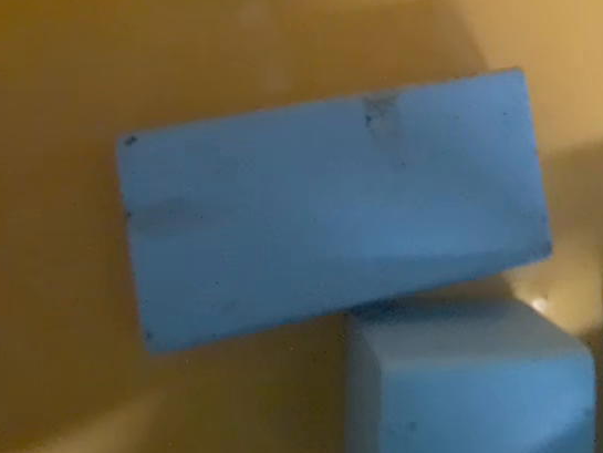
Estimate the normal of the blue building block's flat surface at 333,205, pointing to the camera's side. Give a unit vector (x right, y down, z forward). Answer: (0.03, 0.14, -0.99)
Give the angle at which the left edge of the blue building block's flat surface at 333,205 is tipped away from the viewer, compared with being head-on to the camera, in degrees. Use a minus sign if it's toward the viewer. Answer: -4
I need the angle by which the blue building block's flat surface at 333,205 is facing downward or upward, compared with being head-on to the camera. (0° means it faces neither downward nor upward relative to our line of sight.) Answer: down by 7°
